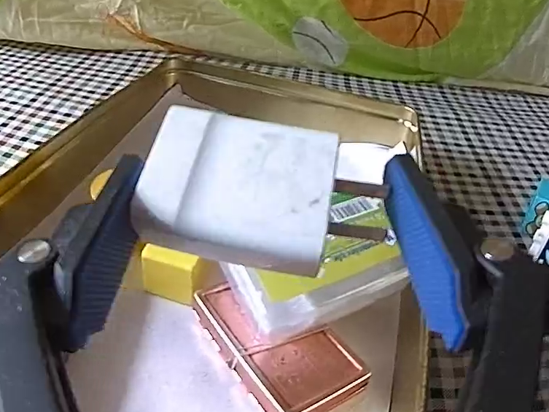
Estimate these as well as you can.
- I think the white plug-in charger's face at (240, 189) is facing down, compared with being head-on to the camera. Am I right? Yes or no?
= no
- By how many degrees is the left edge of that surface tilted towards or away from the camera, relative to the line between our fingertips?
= 0 degrees
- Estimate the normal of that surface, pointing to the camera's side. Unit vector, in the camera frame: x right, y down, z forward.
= [0.02, -0.38, -0.93]
